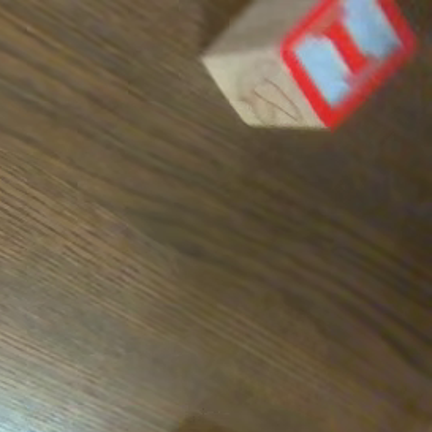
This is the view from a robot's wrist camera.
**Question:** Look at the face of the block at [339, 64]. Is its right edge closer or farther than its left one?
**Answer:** farther

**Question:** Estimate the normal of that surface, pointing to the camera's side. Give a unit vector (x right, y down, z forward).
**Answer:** (0.56, 0.22, -0.80)

